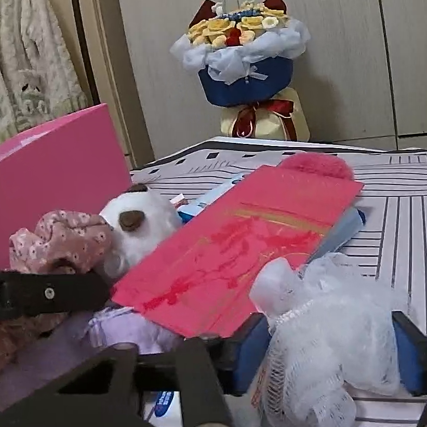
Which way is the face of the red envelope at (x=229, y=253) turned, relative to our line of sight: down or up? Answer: Up.
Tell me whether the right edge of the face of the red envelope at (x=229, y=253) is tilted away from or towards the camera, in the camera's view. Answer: Towards the camera.
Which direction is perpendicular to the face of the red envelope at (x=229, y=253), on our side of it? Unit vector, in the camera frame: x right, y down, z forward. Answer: [-0.17, -0.85, -0.50]
